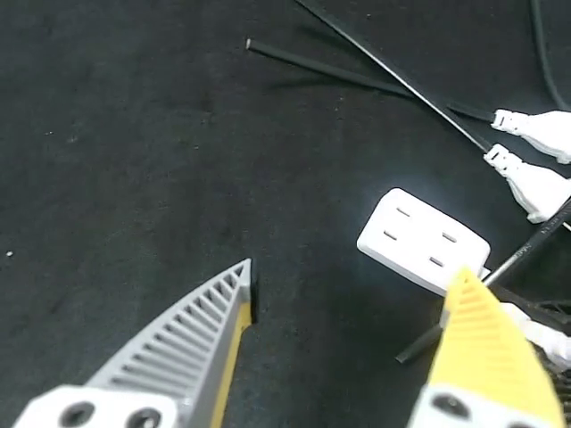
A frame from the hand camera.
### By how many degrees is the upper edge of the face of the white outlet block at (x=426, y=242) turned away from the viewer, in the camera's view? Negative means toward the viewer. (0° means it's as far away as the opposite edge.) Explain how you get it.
Normal (right, down, forward): [0.01, -0.19, -0.98]
Result: 8

